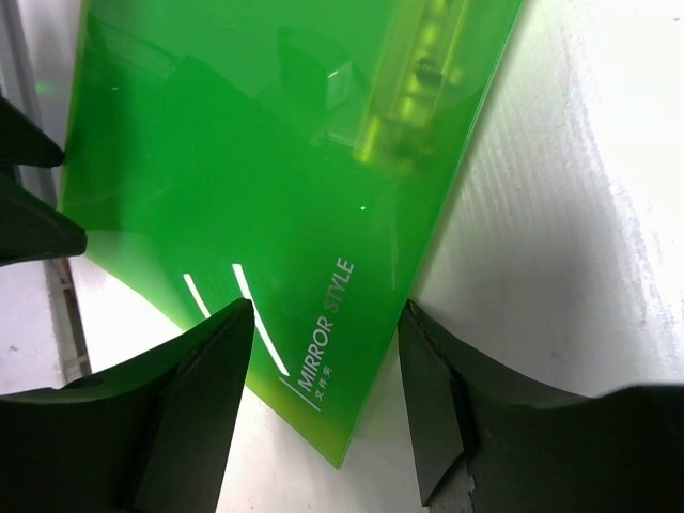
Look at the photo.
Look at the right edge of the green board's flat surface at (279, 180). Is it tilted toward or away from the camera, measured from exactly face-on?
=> Toward the camera.
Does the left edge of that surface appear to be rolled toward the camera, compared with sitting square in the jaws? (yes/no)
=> No.
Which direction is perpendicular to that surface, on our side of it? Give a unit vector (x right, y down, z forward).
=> (-0.52, 0.09, -0.85)
